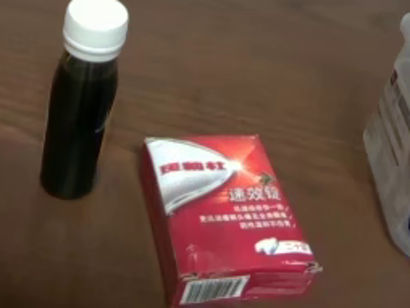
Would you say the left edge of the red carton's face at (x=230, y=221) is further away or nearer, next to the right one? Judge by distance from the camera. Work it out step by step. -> Normal (right, down, forward): x=0.20, y=-0.65, z=-0.74
Result: Nearer.
